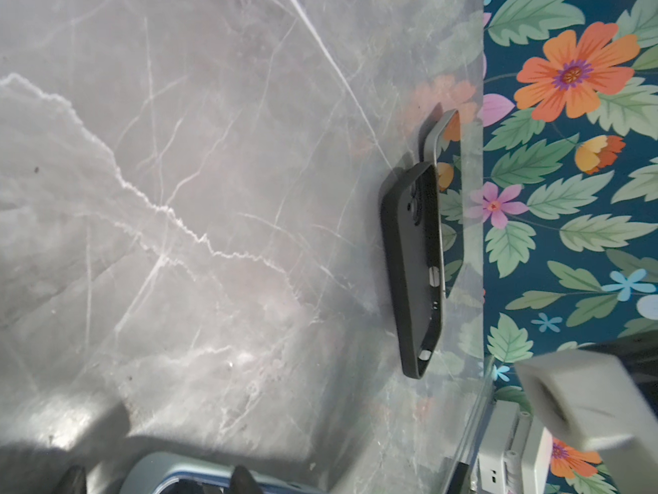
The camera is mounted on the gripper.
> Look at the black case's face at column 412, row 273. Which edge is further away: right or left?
the right edge
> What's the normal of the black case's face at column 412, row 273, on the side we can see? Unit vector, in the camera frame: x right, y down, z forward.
x=0.91, y=-0.03, z=-0.41
